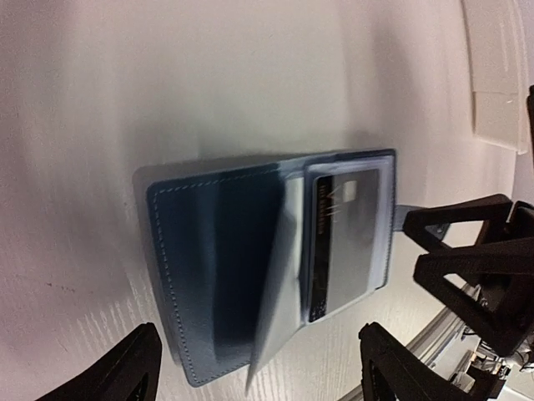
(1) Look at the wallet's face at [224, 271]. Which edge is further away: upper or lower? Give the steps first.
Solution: Normal (right, down, forward): x=0.45, y=0.22, z=-0.86
Result: the lower edge
